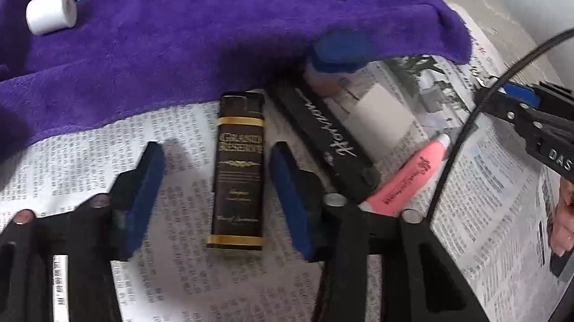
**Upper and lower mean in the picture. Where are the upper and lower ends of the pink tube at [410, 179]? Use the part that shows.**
[449, 136] and [368, 219]

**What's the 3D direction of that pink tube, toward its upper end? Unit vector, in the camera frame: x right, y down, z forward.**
[0.82, -0.44, 0.36]

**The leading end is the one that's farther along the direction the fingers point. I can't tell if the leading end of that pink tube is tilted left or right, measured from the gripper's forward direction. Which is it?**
Right

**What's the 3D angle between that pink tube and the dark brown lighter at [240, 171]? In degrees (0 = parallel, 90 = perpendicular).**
61 degrees

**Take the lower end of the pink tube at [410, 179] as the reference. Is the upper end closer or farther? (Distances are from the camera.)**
Farther

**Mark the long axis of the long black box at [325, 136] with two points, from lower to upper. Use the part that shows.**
[368, 197] and [278, 76]

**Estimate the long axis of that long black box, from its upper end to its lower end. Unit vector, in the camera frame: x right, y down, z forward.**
[0.54, 0.81, -0.21]

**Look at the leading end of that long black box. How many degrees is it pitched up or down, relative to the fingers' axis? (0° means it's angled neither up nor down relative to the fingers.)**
35 degrees up

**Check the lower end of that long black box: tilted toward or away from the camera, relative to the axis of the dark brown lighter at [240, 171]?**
Away

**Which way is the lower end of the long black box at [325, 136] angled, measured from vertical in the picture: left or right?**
Right

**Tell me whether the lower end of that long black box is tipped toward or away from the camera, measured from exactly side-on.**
Toward

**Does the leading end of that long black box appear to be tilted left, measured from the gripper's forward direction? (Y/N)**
Y

